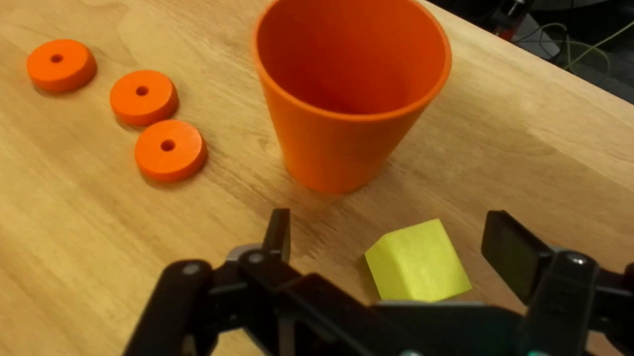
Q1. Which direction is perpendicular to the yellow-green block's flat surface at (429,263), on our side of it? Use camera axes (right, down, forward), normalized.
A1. [0.06, -0.47, -0.88]

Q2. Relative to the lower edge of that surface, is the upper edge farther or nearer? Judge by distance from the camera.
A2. farther

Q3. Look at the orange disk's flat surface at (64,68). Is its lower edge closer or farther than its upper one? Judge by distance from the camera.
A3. closer

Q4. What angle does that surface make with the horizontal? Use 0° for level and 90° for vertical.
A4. 1°

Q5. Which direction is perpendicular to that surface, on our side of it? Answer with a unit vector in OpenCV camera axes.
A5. [0.05, -0.48, -0.88]

